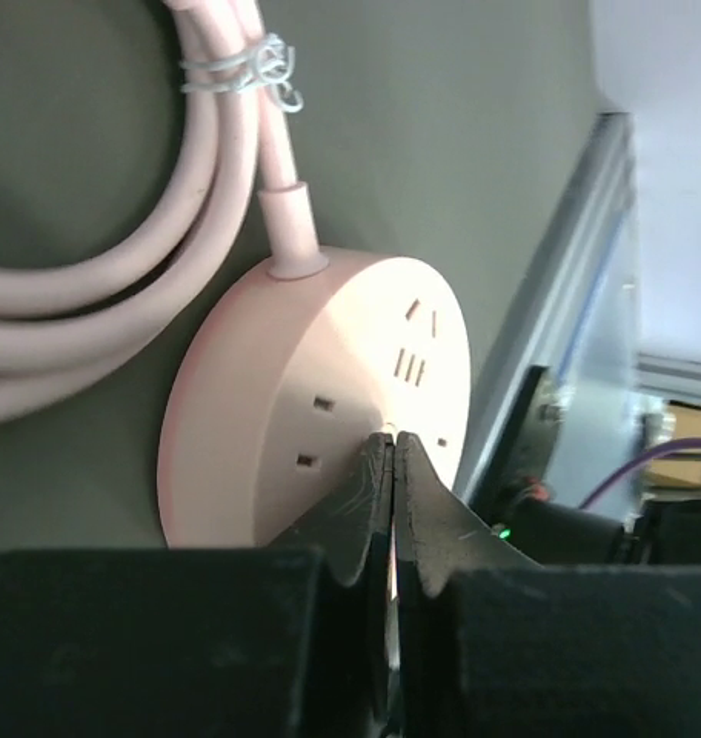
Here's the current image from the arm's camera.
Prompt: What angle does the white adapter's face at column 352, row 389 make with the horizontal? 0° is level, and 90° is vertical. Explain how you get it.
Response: Normal (right, down, forward): (0.80, 0.16, -0.58)
Up: (0.81, 0.16, -0.57)
Result: 1 degree

